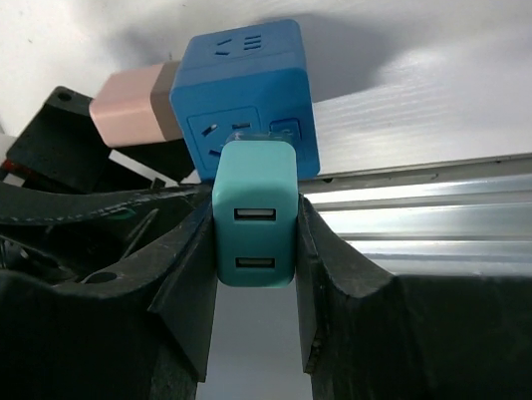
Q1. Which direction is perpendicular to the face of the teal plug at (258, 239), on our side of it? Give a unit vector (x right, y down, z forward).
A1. (-0.02, 0.49, -0.87)

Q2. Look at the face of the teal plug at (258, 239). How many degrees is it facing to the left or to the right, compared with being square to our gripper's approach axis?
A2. right by 1 degree

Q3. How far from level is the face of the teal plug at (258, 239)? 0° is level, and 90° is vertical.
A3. 29 degrees

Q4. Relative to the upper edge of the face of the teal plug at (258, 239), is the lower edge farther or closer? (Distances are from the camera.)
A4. farther

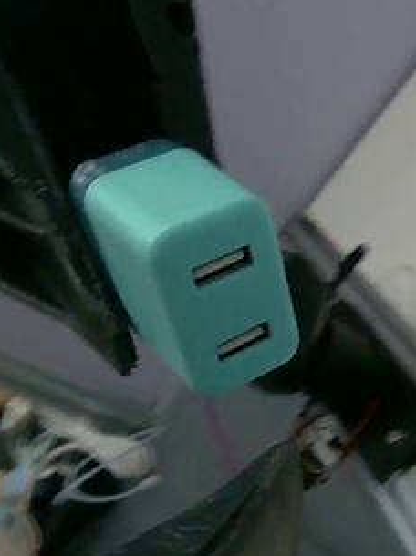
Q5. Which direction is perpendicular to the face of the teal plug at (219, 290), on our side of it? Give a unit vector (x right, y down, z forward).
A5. (0.35, 0.36, -0.86)

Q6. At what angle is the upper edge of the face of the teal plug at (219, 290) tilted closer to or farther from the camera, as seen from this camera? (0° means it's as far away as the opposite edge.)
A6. closer by 24 degrees

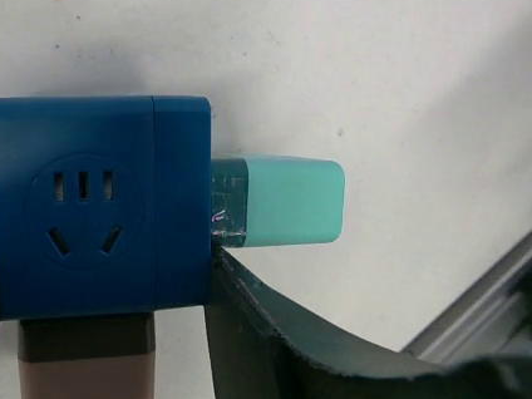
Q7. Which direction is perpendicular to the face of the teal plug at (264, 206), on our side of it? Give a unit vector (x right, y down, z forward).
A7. (0.47, 0.04, -0.88)

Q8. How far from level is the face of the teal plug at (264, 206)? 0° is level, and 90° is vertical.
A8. 13 degrees

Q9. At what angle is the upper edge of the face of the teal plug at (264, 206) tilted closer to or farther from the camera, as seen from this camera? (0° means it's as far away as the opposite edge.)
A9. closer by 3 degrees

